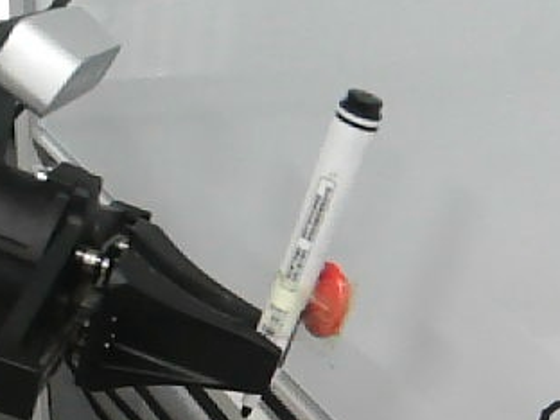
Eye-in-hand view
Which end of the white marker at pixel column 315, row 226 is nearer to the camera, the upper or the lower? Upper.
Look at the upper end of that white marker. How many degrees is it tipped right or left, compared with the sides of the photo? Right by 20 degrees.
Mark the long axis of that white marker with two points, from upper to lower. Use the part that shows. column 365, row 91 and column 269, row 353
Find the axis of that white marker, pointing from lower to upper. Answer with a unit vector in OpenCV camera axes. [0.30, -0.87, -0.38]
